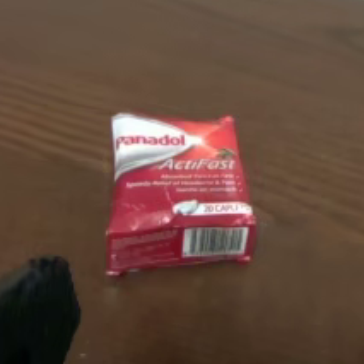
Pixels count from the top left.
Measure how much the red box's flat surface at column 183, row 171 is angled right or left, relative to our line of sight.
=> 6 degrees right
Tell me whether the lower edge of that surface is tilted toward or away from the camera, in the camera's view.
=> toward the camera
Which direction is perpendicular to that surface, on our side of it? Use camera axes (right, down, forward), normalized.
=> x=0.07, y=-0.70, z=-0.71
